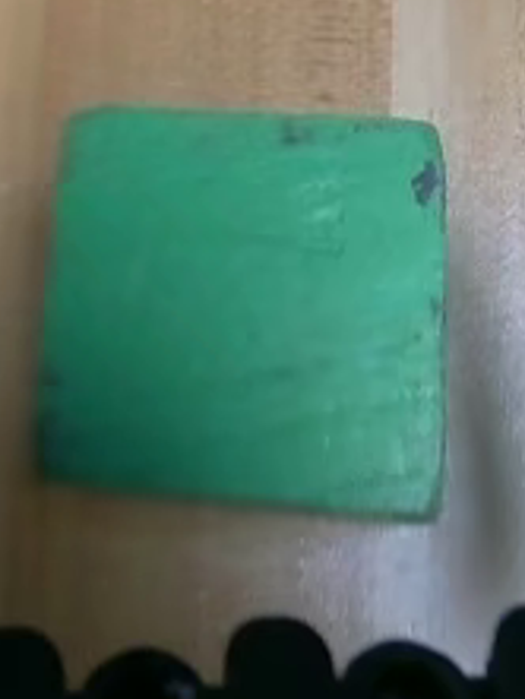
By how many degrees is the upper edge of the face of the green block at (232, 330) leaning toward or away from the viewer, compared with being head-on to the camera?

7 degrees away from the viewer

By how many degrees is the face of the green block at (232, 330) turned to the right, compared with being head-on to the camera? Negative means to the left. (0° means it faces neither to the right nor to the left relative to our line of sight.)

1

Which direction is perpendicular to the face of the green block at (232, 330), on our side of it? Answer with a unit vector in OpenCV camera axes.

x=0.03, y=-0.10, z=-0.99

